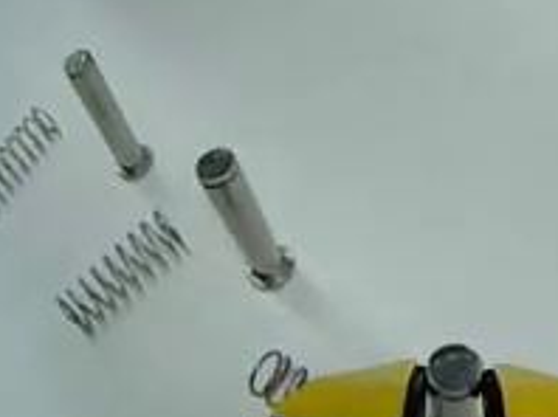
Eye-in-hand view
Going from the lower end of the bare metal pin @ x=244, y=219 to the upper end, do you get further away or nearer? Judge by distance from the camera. Nearer
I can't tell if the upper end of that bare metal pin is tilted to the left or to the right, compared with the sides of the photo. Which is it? Left
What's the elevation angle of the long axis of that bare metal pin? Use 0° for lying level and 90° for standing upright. 89°
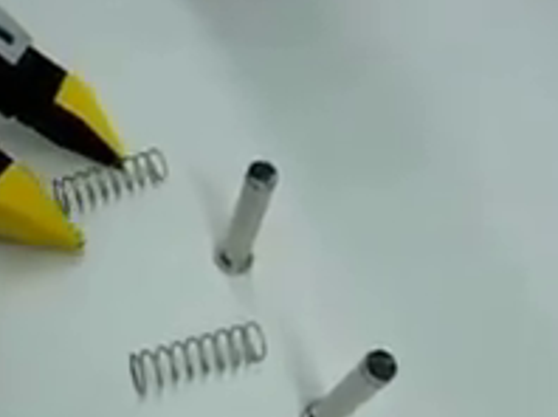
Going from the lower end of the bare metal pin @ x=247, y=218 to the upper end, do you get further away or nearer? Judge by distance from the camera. Nearer
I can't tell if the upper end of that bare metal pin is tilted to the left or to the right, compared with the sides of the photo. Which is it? Right
